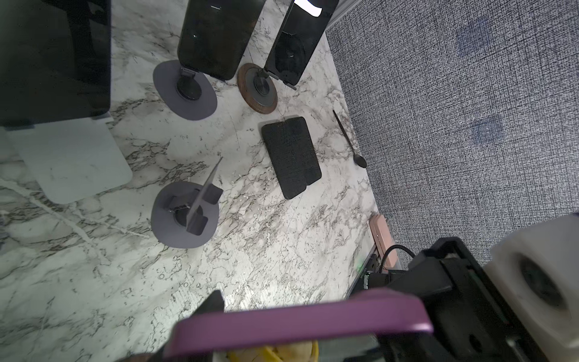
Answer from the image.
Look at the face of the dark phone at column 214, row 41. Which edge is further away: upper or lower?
The lower edge
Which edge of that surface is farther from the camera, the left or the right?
The right edge
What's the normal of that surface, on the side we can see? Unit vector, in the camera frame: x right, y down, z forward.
[0.43, 0.80, -0.42]
